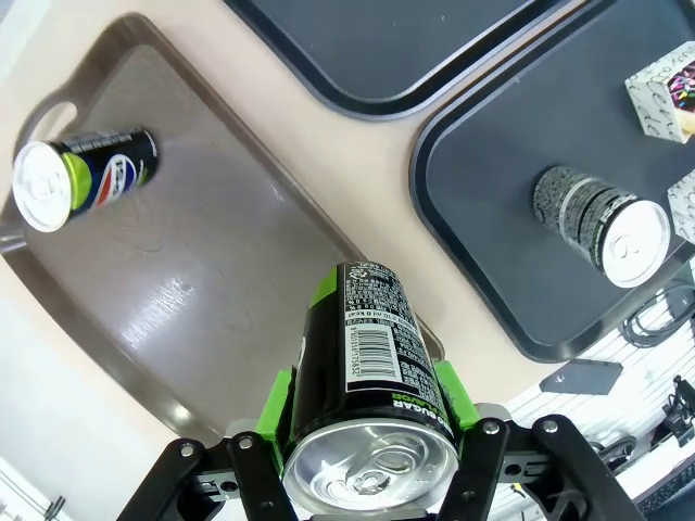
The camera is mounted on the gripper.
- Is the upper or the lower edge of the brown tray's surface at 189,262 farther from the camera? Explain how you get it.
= Normal (right, down, forward): (-0.03, 0.40, -0.92)
Result: lower
